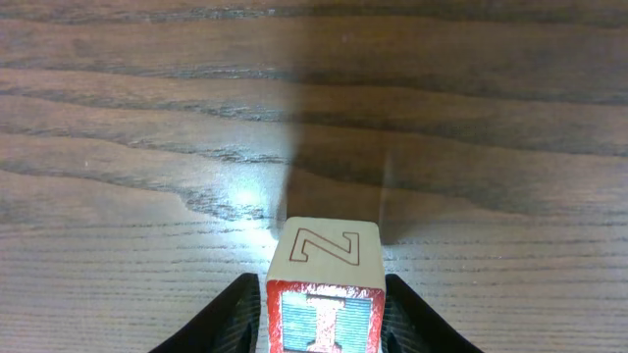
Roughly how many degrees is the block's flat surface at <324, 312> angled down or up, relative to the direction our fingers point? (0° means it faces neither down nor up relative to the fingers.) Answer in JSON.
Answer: {"direction": "up", "degrees": 6}
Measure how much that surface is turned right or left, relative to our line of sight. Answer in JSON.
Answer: {"direction": "left", "degrees": 6}
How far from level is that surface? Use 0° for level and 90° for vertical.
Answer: 4 deg
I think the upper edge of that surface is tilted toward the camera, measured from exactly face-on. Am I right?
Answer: yep
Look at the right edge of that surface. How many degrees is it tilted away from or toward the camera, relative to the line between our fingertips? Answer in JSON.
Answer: {"direction": "toward", "degrees": 5}
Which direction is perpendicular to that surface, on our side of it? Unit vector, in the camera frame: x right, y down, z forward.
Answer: (-0.10, 0.33, -0.94)
